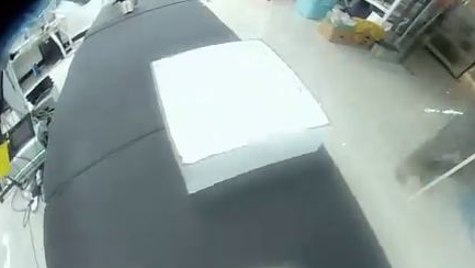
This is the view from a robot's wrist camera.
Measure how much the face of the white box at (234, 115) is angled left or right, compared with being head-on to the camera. 3° right
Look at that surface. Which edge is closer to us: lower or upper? lower
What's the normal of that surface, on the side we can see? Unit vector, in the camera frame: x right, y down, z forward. [0.04, -0.64, -0.76]
